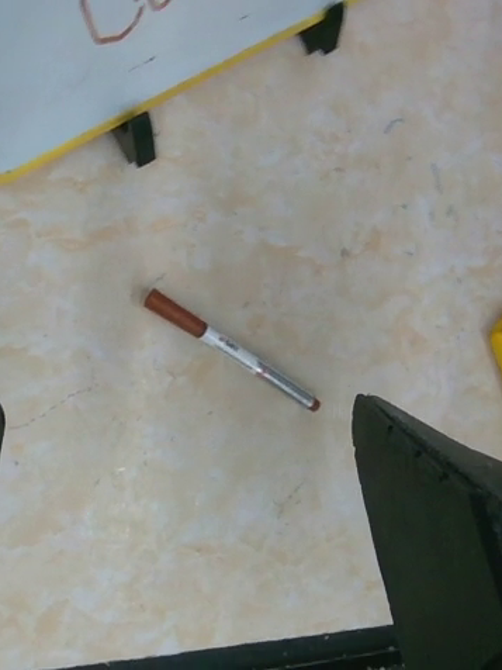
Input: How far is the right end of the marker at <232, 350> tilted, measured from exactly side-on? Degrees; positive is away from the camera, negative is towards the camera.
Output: 32
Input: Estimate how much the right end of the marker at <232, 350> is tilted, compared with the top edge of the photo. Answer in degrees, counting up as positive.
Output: -33
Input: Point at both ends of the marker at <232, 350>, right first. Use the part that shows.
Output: <319, 406> and <147, 295>
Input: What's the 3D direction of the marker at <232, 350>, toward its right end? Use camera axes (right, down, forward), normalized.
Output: (0.70, 0.47, 0.53)
